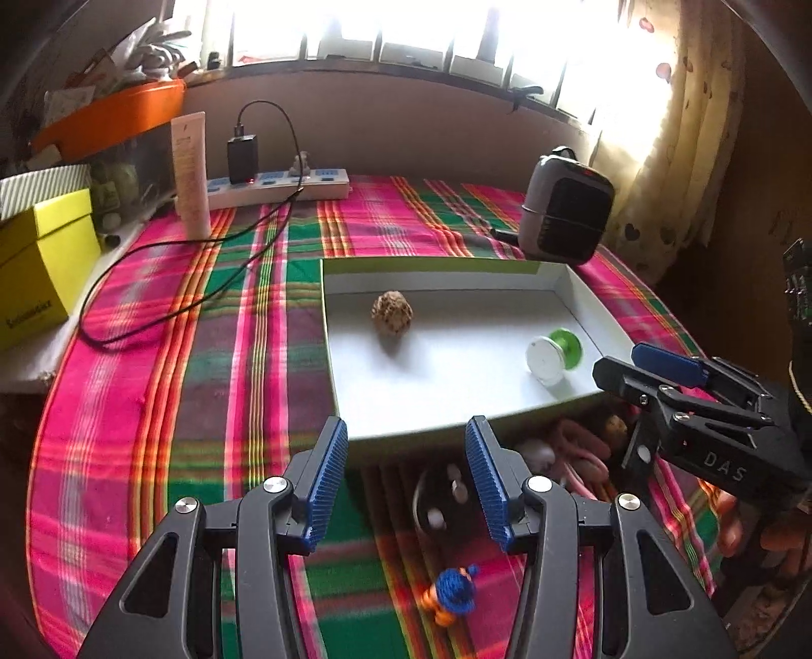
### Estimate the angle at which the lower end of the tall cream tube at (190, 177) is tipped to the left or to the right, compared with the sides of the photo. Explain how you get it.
Ends: lower (197, 240); upper (188, 114)
Result: 4° right

